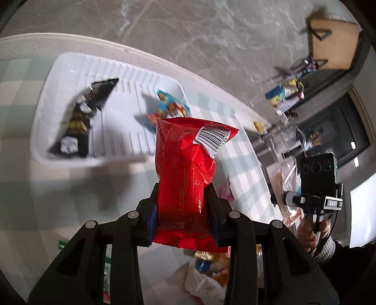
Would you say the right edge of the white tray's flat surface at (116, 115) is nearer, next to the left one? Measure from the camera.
No
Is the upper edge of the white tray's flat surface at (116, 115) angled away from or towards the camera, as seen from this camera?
Away from the camera
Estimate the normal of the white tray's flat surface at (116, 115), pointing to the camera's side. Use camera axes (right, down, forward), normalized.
x=0.67, y=-0.39, z=-0.63
